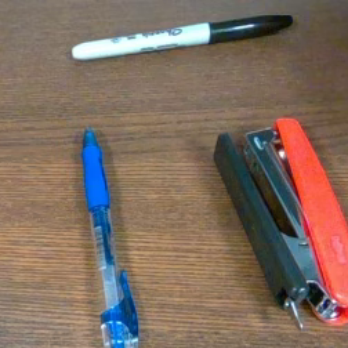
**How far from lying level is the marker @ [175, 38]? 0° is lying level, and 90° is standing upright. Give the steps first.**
Ends: right [292, 21]; left [72, 52]
Axis, left to right (right, down, forward): (0.98, -0.09, 0.15)
Up: (0.08, -0.63, -0.77)
Result: 1 degree

